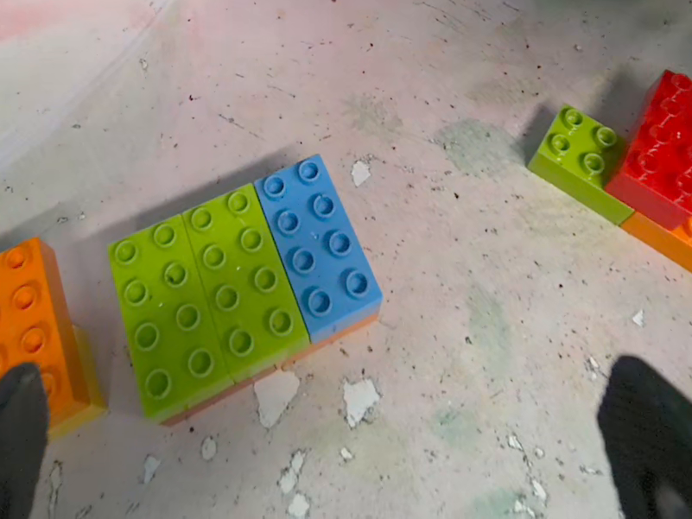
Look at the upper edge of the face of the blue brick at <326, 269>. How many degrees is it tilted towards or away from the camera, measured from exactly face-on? away by 14°
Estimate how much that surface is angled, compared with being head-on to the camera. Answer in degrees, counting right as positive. -1
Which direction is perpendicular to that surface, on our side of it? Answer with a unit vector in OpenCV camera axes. [0.00, -0.26, -0.97]
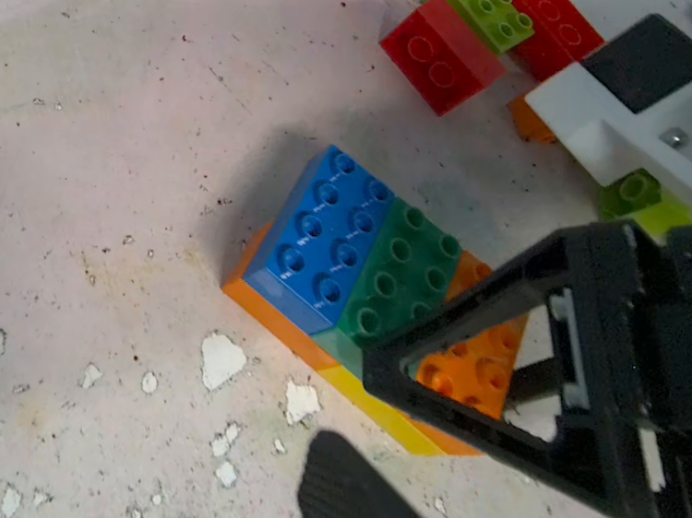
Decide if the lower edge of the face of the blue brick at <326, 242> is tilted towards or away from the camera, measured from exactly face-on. towards
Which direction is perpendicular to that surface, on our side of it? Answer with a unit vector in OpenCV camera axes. [0.46, -0.25, -0.85]
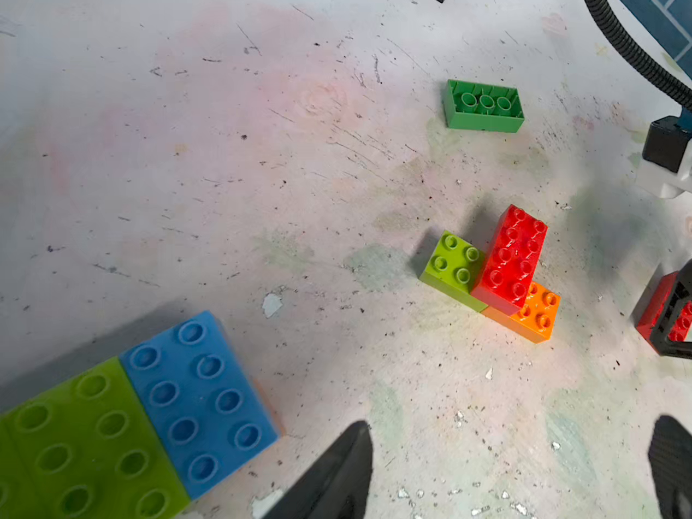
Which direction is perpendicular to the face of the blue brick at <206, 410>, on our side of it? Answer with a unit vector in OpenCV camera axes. [0.02, -0.30, -0.95]
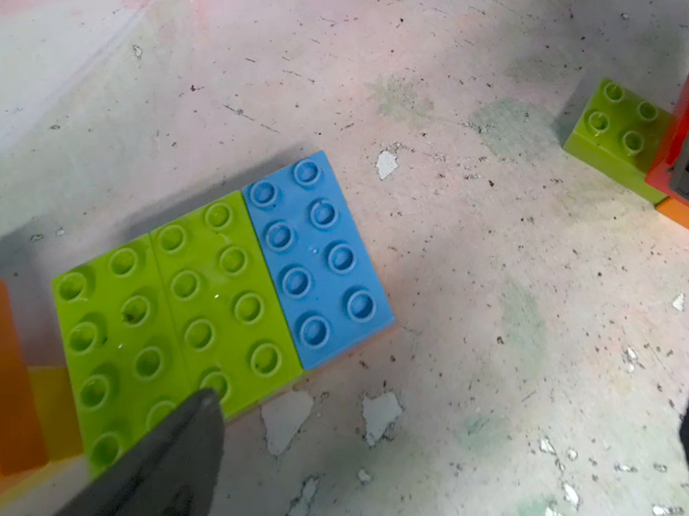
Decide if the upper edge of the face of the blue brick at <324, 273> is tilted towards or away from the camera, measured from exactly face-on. away
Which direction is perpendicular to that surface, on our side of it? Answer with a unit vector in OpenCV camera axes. [-0.20, -0.17, -0.96]
